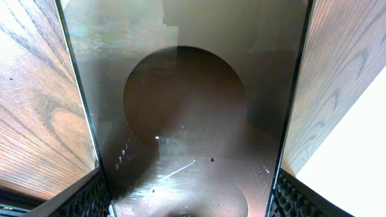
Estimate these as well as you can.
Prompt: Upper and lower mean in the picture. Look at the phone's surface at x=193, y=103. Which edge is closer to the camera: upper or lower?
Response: Upper

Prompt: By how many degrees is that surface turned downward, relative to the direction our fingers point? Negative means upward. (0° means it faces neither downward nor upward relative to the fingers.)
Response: -4

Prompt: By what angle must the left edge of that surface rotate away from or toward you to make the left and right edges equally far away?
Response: Turn it 5 deg toward me

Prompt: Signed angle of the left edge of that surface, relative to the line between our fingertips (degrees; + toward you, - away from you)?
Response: -5

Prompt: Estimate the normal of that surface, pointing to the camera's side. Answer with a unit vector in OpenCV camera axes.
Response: [-0.09, 0.37, -0.93]

